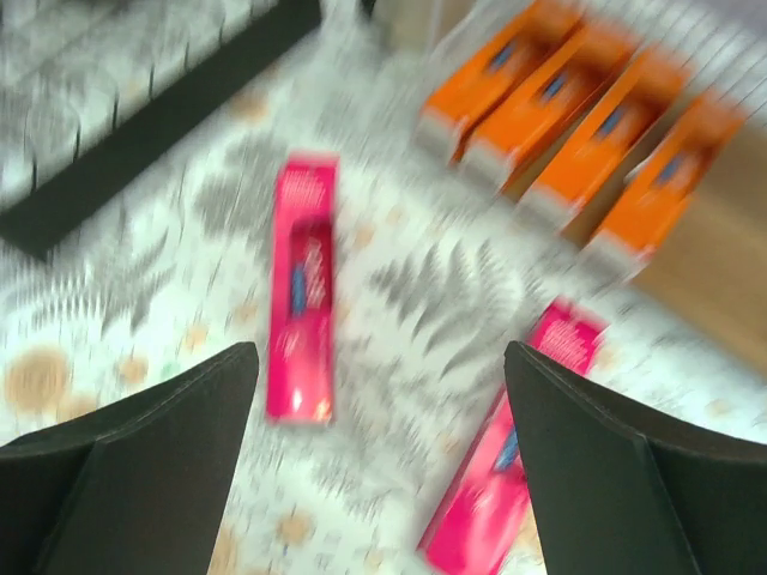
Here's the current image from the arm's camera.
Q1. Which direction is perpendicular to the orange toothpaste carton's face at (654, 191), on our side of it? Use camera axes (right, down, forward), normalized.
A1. x=0.06, y=-0.38, z=-0.92

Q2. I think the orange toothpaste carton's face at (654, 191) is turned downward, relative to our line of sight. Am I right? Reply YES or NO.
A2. NO

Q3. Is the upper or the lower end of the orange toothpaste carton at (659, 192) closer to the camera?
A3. Lower.

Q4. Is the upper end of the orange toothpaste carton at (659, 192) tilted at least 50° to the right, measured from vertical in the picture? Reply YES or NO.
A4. NO

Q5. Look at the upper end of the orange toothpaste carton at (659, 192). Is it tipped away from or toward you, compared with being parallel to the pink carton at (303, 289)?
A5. Away.

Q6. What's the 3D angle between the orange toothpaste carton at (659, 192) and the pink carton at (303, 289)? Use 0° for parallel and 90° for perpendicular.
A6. 41°.

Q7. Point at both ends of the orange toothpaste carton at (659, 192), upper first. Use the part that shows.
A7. (722, 97) and (605, 274)

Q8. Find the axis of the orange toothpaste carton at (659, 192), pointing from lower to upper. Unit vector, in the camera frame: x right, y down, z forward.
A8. x=0.62, y=-0.70, z=0.35

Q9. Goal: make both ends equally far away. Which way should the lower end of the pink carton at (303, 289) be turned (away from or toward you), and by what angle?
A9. Turn it away from me by 23°.

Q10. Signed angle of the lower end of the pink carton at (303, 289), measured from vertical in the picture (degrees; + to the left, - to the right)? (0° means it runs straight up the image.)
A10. 1

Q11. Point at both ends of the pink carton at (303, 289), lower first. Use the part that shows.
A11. (301, 422) and (306, 155)

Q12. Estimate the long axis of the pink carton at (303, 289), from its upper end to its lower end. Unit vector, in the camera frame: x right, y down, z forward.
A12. x=0.04, y=0.93, z=-0.37

